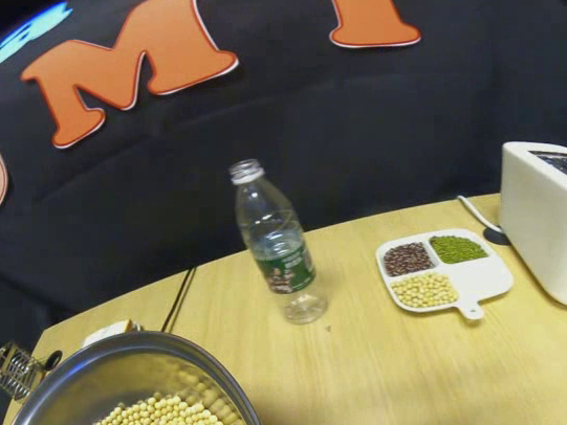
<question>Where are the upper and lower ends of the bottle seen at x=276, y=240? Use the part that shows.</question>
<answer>x=243, y=160 and x=310, y=321</answer>
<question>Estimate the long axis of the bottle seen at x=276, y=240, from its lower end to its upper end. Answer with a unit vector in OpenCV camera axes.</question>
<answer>[-0.31, -0.92, -0.24]</answer>
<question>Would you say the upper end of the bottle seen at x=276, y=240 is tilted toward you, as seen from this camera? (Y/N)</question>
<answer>Y</answer>
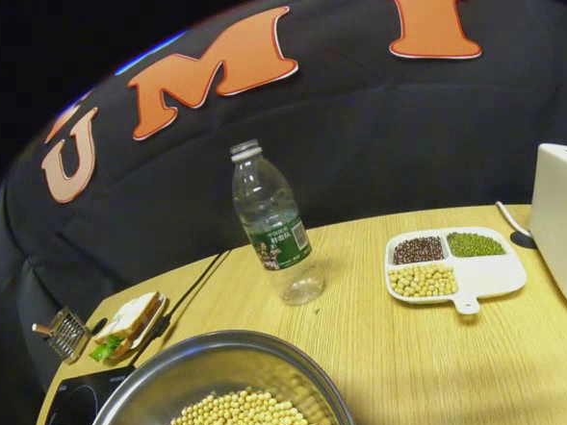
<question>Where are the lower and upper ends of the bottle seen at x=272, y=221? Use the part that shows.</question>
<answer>x=307, y=301 and x=243, y=142</answer>
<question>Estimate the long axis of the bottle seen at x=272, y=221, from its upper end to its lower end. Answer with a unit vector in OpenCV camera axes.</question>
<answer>[0.34, 0.93, 0.16]</answer>
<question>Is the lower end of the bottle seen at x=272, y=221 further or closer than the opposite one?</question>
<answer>further</answer>
